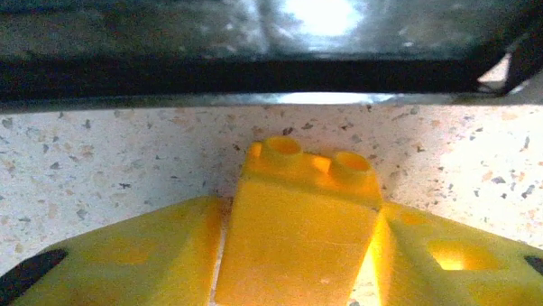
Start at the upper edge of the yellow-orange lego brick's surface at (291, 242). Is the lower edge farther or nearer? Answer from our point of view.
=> Farther.
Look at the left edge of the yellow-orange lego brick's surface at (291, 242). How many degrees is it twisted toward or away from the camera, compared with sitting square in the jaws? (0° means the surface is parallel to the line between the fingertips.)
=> 2° away.
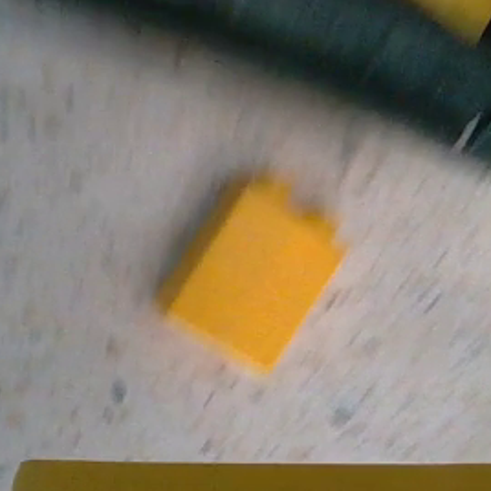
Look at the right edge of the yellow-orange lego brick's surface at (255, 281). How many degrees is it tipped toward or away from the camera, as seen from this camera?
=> 18° away.
